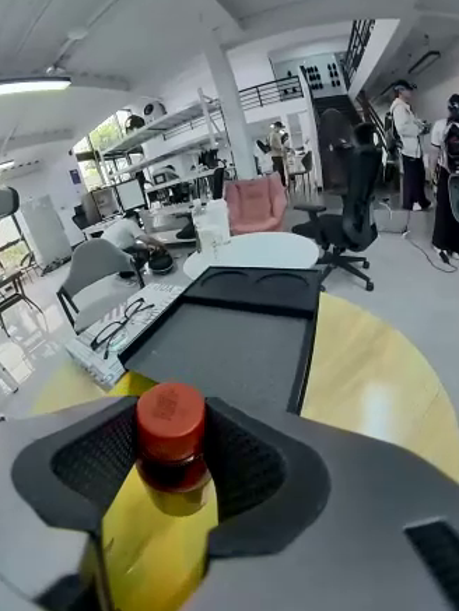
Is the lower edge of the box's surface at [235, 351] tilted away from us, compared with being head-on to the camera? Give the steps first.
Normal (right, down, forward): (-0.11, -0.79, -0.60)
Result: No
